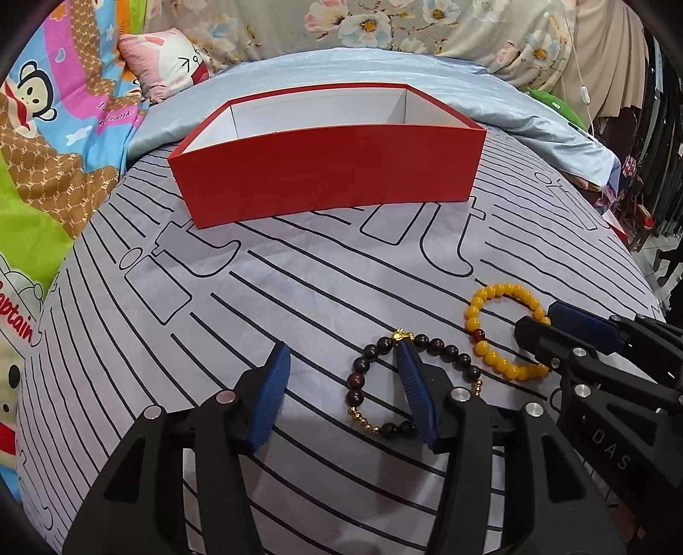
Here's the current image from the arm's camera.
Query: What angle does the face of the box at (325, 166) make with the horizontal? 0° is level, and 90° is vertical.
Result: 90 deg
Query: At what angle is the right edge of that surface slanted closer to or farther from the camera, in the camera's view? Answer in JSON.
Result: {"direction": "farther", "degrees": 5}
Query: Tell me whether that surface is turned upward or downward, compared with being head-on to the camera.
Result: down
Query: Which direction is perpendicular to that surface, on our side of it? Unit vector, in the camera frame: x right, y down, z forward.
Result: x=0.12, y=0.79, z=-0.60
